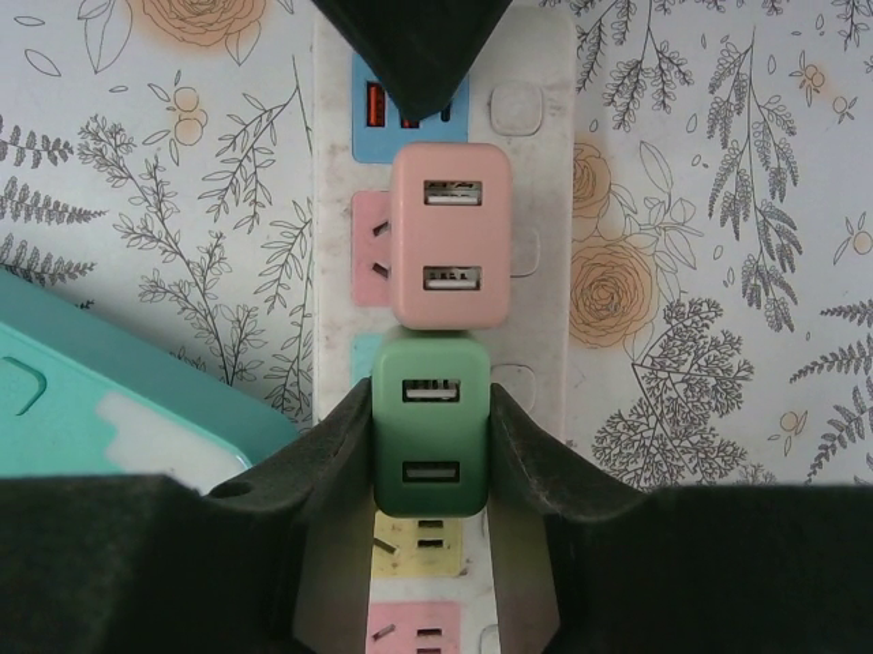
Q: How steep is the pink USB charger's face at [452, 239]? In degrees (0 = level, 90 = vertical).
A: 1°
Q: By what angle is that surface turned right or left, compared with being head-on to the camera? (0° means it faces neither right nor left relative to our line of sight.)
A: 6° right
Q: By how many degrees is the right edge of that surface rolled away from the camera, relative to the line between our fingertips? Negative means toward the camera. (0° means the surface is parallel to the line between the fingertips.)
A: 5
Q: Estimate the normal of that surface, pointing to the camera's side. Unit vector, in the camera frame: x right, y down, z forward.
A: (0.08, 0.06, -1.00)
